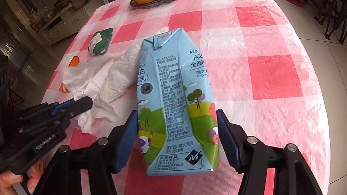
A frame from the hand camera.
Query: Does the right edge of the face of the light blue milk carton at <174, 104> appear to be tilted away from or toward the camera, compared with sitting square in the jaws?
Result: Toward
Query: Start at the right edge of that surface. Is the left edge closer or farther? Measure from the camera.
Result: Farther
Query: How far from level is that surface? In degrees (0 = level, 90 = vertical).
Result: 5 degrees
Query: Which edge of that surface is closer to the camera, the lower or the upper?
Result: Lower
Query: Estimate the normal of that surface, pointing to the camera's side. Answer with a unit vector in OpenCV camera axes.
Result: [-0.31, -0.35, -0.88]
